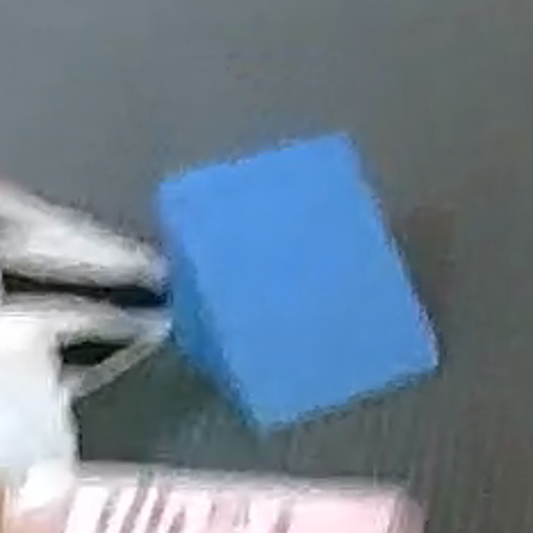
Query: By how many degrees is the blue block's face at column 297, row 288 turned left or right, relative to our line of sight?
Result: 17° right.
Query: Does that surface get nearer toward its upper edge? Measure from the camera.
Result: No.
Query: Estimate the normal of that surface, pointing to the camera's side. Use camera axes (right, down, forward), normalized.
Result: x=0.26, y=-0.23, z=-0.94
